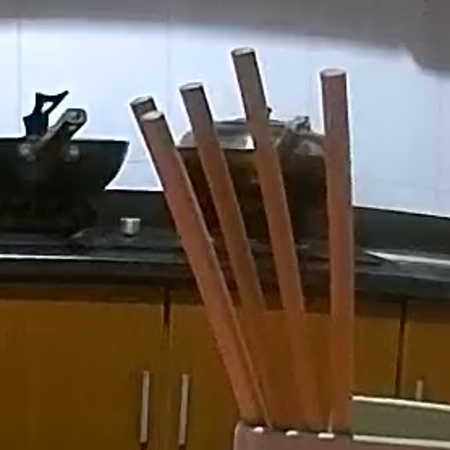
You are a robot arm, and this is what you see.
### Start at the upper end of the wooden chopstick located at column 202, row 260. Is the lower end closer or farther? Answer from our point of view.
farther

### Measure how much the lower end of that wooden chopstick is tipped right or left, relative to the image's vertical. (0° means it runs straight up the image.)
right by 19 degrees

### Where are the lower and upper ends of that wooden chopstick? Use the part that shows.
column 255, row 425 and column 143, row 97

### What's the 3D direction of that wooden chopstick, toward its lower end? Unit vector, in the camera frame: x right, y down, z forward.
(0.28, 0.89, 0.35)

